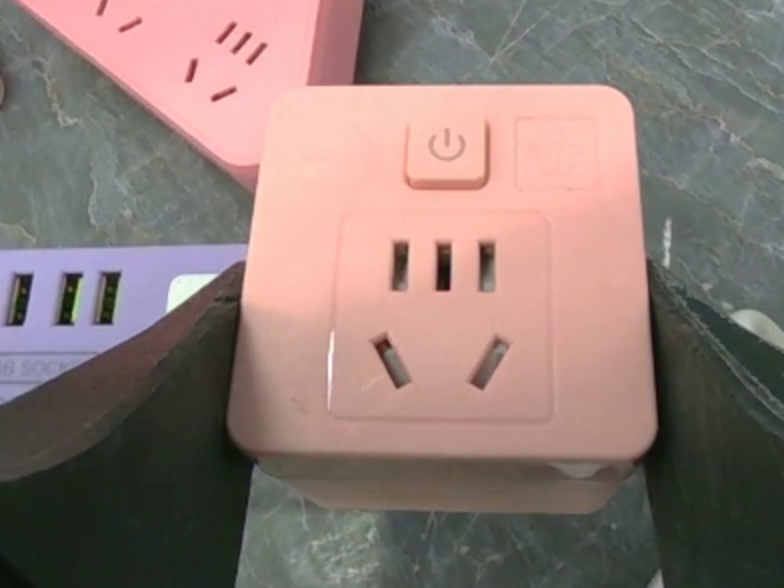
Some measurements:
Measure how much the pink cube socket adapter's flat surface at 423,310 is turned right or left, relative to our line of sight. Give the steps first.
Normal (right, down, forward): [-0.10, -0.32, -0.94]
Result: 4° left

